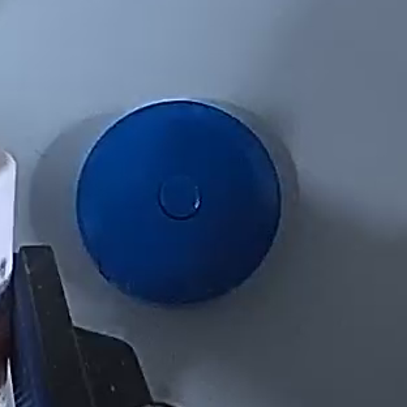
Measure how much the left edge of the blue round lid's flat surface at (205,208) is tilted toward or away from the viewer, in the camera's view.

7 deg toward.

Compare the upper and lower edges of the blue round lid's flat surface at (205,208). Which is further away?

Upper.

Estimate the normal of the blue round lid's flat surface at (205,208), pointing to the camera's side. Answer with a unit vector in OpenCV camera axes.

(0.12, -0.19, -0.98)

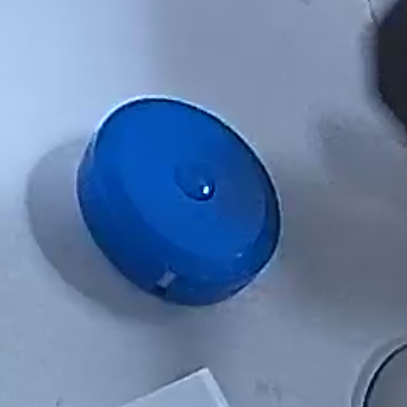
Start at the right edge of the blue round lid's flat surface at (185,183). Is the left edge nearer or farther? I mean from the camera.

Nearer.

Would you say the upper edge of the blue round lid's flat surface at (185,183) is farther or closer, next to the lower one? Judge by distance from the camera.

Farther.

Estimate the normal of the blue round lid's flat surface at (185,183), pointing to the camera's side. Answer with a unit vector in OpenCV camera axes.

(0.48, -0.54, -0.69)

